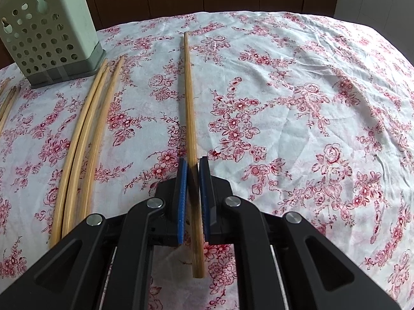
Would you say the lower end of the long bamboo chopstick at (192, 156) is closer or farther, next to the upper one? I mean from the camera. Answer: Closer
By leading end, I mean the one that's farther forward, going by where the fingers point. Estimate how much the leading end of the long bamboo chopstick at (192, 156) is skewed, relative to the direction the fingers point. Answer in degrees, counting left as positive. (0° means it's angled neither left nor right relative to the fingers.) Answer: 3
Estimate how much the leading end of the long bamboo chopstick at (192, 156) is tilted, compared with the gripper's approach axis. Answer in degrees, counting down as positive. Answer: -35
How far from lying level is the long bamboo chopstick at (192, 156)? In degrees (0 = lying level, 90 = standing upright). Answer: 1°
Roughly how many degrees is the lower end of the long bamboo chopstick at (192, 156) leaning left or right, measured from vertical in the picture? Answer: Right by 3°
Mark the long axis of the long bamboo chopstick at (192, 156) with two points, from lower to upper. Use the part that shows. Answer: (199, 278) and (186, 32)
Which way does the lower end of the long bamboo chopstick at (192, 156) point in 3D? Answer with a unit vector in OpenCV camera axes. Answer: [0.09, 0.87, -0.48]
